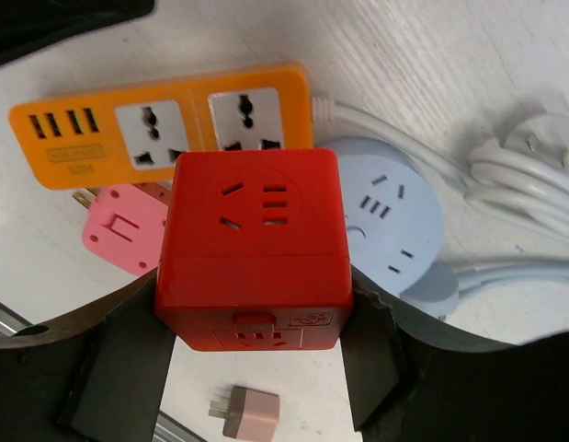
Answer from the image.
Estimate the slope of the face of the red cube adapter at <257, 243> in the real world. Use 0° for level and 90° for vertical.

59°

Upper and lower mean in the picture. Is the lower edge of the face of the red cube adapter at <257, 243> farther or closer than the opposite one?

Closer

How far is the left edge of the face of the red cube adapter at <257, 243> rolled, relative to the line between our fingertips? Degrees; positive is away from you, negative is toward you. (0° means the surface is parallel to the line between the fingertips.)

1

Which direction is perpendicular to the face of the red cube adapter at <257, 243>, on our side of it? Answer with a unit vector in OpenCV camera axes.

(0.00, -0.51, -0.86)

